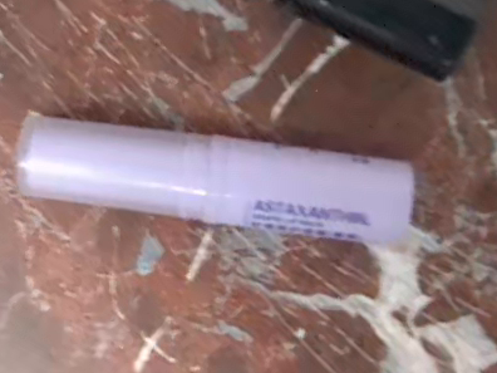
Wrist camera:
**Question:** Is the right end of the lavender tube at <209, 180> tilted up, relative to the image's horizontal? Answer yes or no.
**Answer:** no

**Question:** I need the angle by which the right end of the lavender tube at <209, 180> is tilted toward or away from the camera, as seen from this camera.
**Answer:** toward by 3°

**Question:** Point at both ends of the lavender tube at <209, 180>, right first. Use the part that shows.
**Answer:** <412, 210> and <16, 152>

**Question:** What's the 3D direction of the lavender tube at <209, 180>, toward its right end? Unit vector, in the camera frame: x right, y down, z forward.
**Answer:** x=0.99, y=0.14, z=0.00

